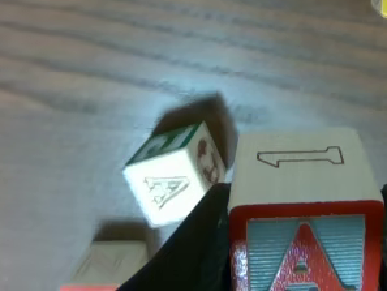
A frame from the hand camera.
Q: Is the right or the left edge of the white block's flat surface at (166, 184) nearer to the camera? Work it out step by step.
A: Normal (right, down, forward): x=-0.27, y=0.44, z=-0.86
Result: The right edge
